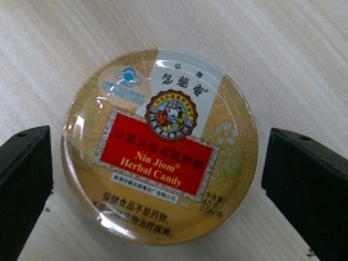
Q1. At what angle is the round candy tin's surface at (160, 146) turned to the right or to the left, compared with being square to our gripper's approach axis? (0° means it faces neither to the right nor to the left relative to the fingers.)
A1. right by 2°

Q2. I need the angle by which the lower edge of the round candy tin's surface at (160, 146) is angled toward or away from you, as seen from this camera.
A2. away by 4°

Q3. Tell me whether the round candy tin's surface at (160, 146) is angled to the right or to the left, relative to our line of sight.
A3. right

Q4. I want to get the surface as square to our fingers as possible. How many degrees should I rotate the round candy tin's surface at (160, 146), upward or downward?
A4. turn it down by 19°

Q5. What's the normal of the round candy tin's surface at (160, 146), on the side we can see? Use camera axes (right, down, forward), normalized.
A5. x=0.20, y=0.01, z=-0.98

